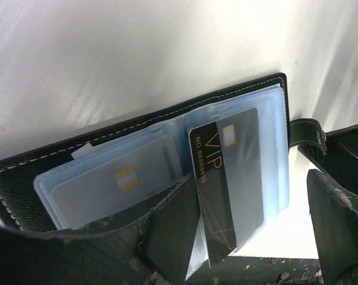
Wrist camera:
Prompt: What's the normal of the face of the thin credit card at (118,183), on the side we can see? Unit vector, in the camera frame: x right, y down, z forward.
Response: (0.51, 0.20, -0.84)

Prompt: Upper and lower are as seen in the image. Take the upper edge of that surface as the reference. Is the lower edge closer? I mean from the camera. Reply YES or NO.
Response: NO

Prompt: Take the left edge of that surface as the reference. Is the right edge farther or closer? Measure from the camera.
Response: farther

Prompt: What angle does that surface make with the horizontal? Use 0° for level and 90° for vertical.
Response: 5°

